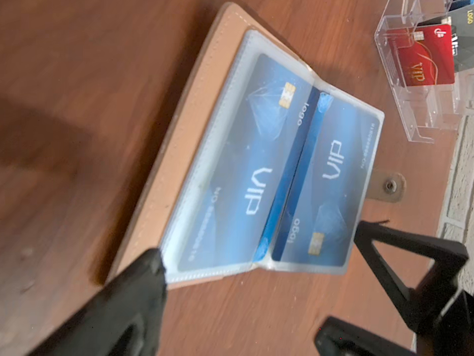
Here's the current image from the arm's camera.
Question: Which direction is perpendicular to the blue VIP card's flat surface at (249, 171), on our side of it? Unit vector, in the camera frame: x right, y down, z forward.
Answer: (0.64, 0.32, -0.70)

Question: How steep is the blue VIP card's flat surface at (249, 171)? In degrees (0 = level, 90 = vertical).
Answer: 3 degrees

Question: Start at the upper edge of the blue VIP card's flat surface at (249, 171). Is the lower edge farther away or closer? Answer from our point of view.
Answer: farther away

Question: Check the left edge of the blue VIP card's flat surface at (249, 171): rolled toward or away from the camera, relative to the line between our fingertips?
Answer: toward

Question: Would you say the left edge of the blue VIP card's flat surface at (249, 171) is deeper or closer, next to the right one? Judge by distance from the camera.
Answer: closer

